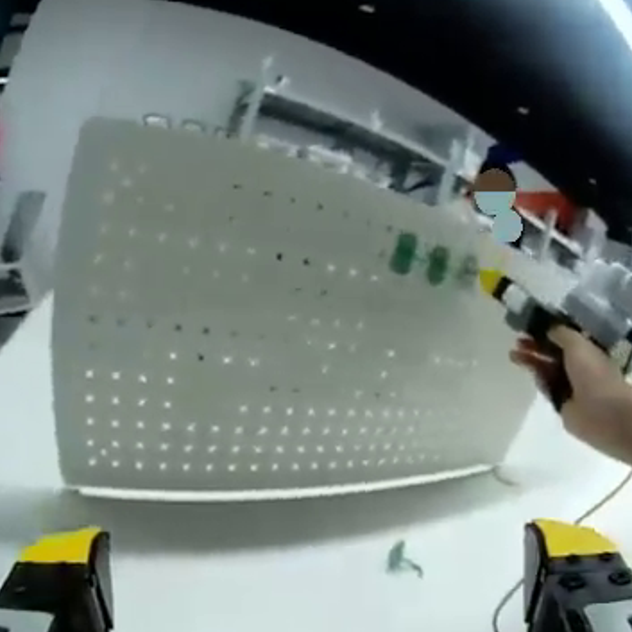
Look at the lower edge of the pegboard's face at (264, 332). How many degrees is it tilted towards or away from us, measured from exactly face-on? 22° away from us
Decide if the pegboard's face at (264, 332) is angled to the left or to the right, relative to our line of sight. to the right
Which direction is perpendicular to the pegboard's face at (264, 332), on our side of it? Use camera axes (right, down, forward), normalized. x=0.38, y=0.33, z=-0.86
